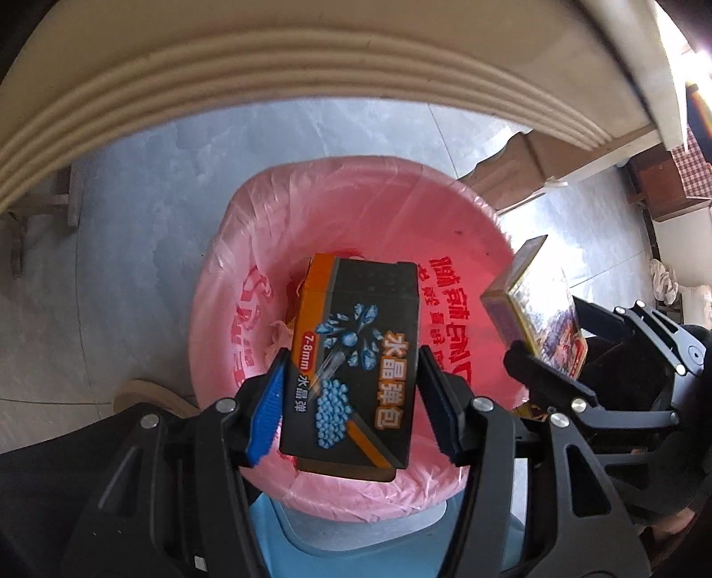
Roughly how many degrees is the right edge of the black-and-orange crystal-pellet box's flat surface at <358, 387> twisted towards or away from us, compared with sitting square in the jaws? towards us by 1 degree
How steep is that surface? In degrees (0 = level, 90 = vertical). 22 degrees
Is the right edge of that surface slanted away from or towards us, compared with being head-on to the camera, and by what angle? 0 degrees
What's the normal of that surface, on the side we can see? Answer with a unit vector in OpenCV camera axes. (0.00, -0.32, -0.95)
